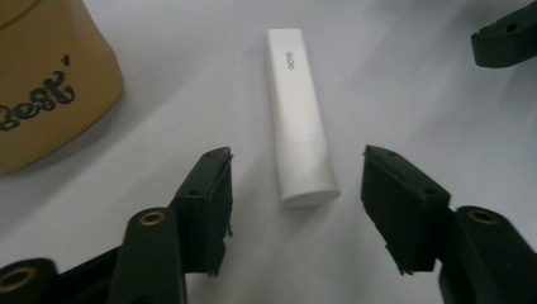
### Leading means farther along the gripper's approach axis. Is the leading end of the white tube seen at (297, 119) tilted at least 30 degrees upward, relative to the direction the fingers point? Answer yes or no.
yes

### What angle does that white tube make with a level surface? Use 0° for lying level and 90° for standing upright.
3 degrees

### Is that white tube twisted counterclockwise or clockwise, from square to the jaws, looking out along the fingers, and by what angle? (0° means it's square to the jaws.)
8 degrees counterclockwise

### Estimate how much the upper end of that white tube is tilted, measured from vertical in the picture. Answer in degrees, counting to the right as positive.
-10

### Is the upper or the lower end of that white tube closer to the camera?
the lower end

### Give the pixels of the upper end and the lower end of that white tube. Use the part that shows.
(281, 27) and (312, 205)

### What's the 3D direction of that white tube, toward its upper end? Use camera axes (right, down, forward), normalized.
(-0.10, -0.90, 0.42)

